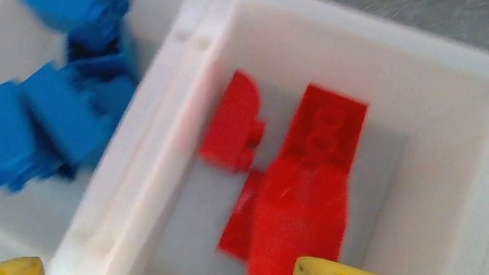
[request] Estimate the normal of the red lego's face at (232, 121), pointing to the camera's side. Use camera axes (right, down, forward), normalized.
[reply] [0.11, -0.25, -0.96]
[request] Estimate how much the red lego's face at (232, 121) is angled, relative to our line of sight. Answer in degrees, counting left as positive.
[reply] -5
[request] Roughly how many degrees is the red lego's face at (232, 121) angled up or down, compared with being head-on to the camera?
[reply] up by 17°
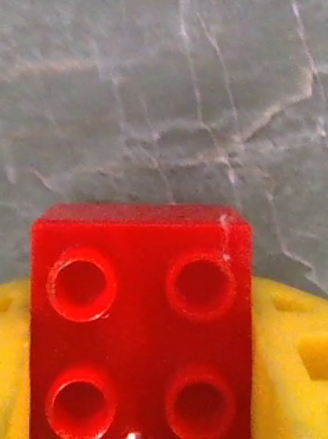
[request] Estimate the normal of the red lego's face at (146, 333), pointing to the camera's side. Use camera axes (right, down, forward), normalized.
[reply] [0.00, 0.15, -0.99]
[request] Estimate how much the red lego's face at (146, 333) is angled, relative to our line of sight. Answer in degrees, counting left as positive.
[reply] 2
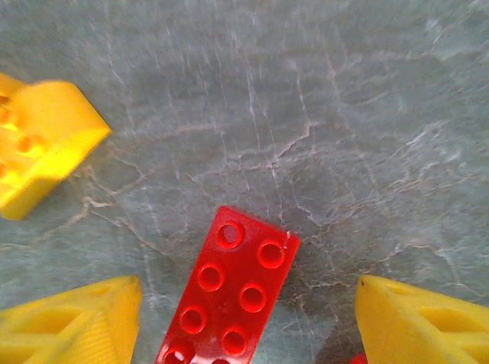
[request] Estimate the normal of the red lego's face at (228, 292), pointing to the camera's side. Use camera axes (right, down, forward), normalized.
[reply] [-0.23, -0.07, -0.97]
